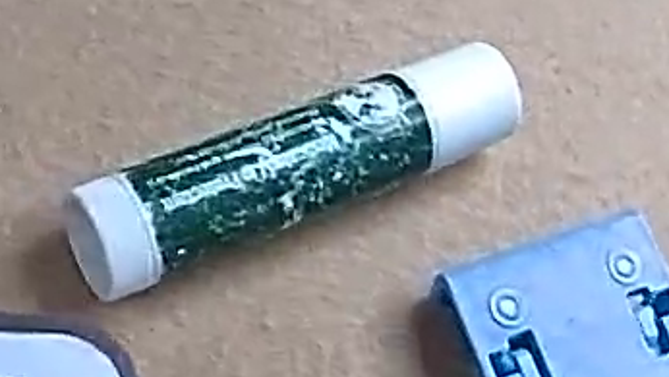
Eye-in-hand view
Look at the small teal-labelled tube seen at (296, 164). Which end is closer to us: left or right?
left
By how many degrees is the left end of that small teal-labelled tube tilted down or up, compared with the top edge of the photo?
down by 21 degrees
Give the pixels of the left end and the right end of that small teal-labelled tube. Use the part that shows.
(72, 249) and (516, 77)
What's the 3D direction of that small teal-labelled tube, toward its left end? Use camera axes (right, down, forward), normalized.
(-0.82, 0.32, -0.47)
